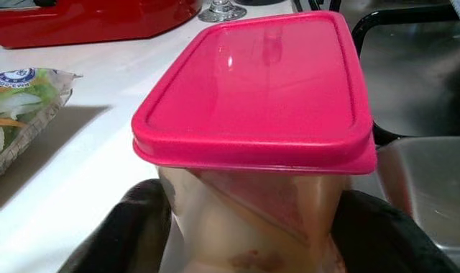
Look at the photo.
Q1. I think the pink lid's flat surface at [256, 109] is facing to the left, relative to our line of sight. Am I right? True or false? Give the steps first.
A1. Normal (right, down, forward): x=-0.13, y=-0.83, z=-0.55
Result: true

